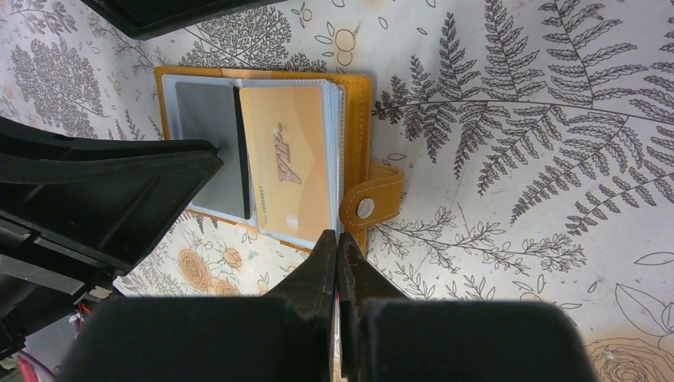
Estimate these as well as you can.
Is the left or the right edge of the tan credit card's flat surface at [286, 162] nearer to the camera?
the right edge
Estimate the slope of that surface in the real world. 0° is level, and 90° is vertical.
3°
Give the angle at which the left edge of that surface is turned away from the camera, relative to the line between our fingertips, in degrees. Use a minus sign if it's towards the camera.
31
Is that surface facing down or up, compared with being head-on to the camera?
down
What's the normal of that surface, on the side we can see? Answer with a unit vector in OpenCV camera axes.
[-0.53, 0.32, -0.78]
